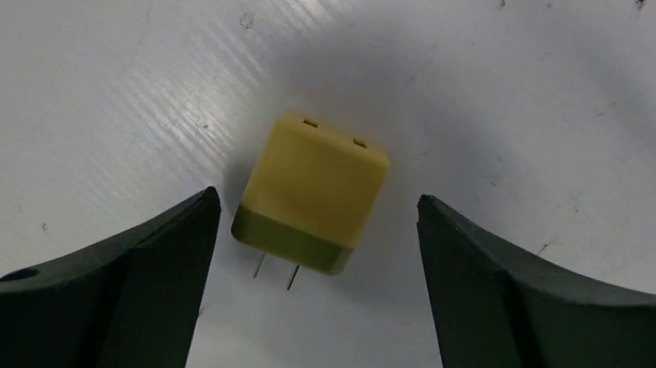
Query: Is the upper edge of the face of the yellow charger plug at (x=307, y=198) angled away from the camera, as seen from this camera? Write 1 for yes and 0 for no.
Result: 0
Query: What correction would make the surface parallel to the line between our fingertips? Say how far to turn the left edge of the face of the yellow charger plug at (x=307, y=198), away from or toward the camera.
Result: 0 degrees
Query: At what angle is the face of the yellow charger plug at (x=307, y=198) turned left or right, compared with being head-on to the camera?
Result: Left by 5 degrees
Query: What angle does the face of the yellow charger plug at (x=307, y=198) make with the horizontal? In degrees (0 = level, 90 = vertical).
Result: 4 degrees
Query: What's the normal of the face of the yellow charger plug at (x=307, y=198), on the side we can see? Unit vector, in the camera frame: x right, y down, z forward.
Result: x=-0.03, y=0.25, z=-0.97
